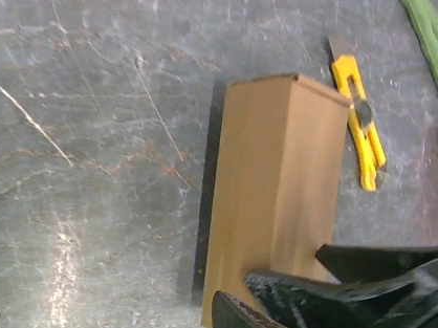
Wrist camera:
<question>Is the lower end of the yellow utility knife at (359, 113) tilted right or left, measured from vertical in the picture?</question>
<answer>right</answer>
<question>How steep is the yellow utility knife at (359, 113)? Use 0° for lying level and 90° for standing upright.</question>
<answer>0°</answer>
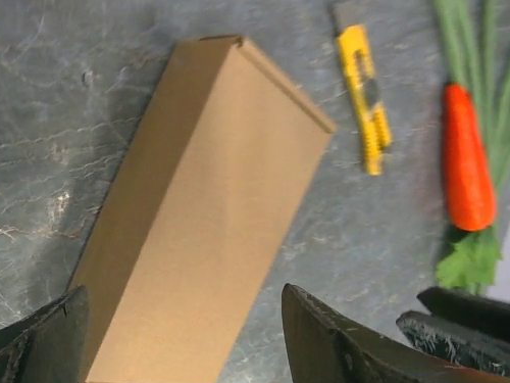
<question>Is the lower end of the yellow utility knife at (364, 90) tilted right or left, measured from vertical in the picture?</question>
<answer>right</answer>
